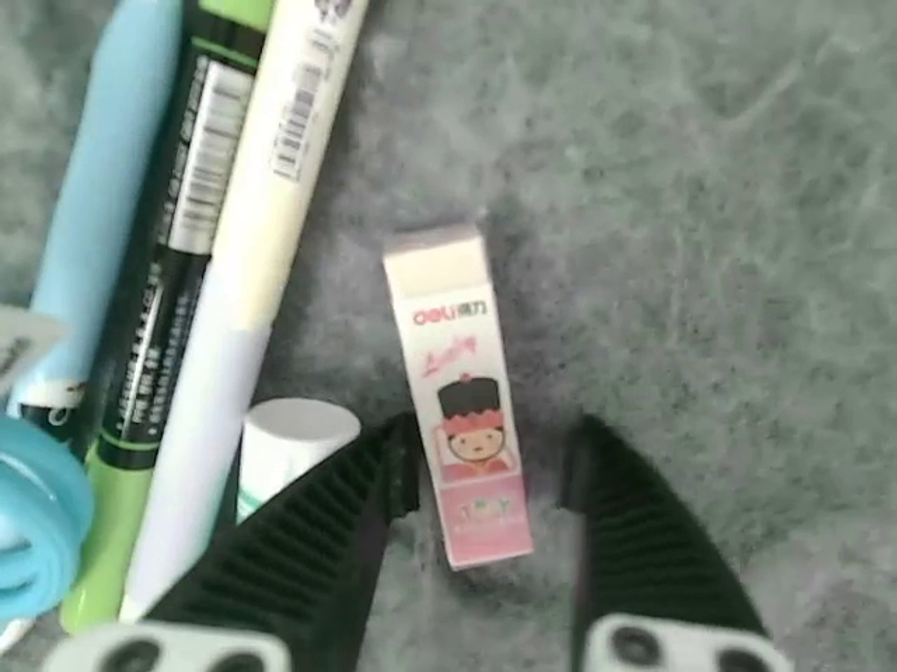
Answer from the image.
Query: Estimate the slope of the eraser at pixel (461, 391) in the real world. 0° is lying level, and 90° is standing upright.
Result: 2°.
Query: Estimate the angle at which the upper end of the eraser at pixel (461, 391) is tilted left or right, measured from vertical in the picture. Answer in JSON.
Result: {"direction": "left", "degrees": 11}
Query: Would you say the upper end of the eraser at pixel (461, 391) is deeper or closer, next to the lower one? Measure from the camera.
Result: Closer.
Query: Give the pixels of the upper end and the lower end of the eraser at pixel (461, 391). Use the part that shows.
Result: (429, 228) and (495, 562)
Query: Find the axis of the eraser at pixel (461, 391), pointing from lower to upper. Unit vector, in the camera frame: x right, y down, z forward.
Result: (-0.18, -0.93, -0.32)
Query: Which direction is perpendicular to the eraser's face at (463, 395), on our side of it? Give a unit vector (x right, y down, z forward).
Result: (0.04, 0.31, -0.95)
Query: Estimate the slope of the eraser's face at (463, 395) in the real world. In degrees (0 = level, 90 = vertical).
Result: 1°.
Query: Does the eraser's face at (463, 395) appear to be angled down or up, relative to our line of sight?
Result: Down.
